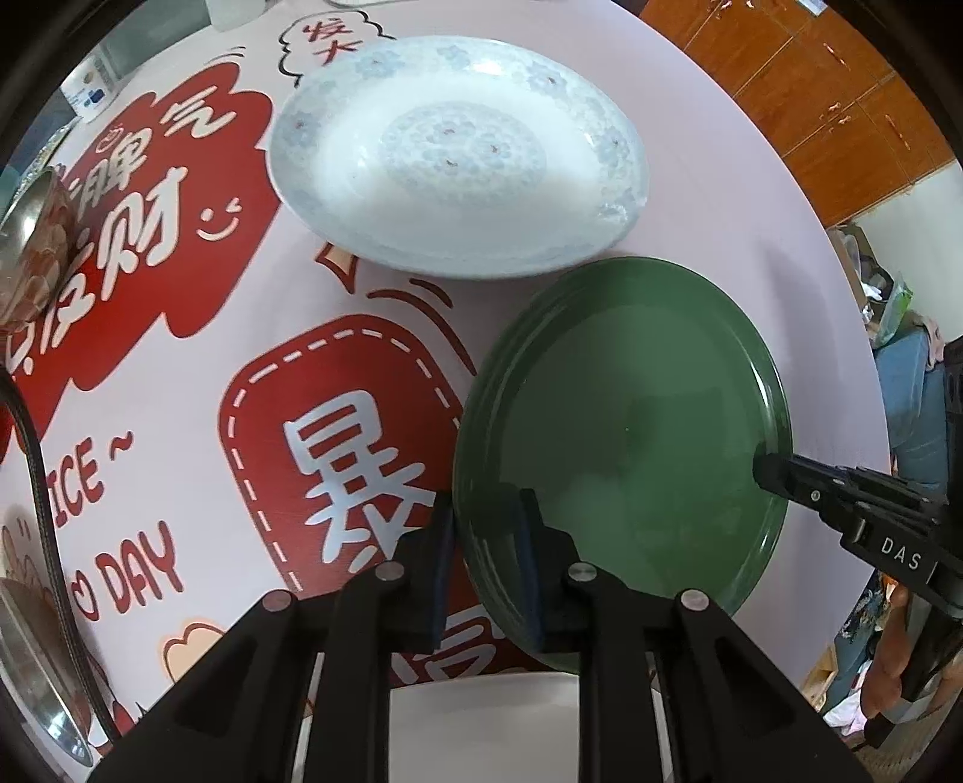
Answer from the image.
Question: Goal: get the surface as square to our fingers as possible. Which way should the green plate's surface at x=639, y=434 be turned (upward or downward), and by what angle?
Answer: Turn it down by 21°.

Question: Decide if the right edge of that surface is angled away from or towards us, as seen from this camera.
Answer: Away.

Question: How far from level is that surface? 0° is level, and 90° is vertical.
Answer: 1°.

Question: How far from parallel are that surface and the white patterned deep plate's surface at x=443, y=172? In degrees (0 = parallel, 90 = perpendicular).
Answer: 4°.

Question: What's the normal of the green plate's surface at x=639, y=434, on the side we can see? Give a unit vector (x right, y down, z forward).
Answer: x=0.15, y=-0.15, z=-0.98

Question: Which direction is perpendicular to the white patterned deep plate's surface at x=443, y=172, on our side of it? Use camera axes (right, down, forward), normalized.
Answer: x=0.21, y=-0.12, z=-0.97

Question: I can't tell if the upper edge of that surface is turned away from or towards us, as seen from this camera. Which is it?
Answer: Away.

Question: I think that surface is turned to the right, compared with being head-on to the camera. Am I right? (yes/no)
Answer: Yes.

